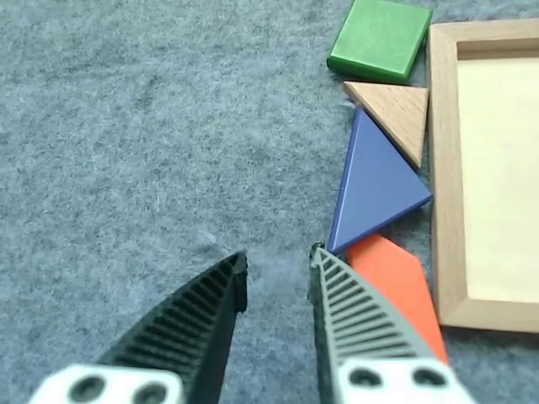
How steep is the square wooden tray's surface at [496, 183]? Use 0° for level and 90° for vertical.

2°

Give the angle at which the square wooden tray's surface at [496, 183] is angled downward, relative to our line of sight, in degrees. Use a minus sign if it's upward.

-17

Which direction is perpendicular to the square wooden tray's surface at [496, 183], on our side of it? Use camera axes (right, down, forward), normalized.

x=-0.18, y=-0.24, z=-0.95

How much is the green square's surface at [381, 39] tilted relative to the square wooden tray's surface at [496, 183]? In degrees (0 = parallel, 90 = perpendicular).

1°

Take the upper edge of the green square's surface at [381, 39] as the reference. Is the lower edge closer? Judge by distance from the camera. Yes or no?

yes

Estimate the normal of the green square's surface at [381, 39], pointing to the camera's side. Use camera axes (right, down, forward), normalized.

x=-0.20, y=-0.25, z=-0.95

